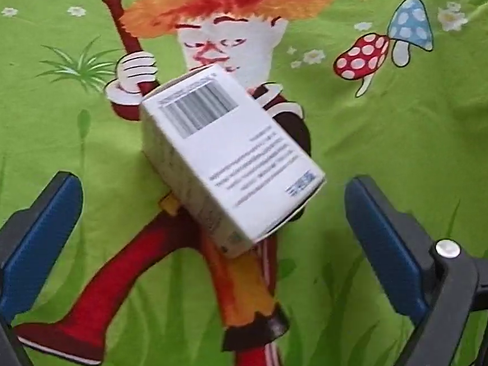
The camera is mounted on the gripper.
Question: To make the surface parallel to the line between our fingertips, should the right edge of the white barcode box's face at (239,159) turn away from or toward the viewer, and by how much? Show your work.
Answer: Normal (right, down, forward): x=0.22, y=-0.31, z=-0.92
Line between the fingertips: x=1.00, y=-0.01, z=0.09
Result: turn it toward the viewer by 8°

